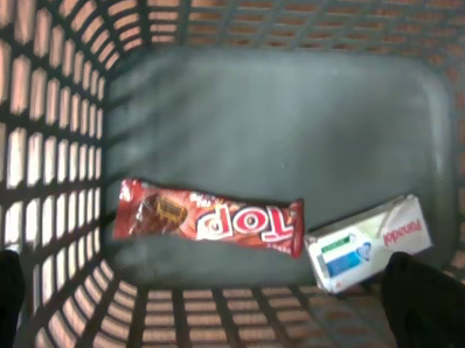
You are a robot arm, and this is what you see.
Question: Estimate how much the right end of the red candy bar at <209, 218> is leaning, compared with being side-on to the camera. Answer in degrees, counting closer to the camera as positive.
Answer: -6

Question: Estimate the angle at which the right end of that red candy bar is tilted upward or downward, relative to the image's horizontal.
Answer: 8° down

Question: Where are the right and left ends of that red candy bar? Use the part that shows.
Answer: <303, 231> and <118, 205>

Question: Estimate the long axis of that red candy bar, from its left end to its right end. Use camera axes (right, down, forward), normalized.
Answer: x=0.98, y=0.14, z=0.14

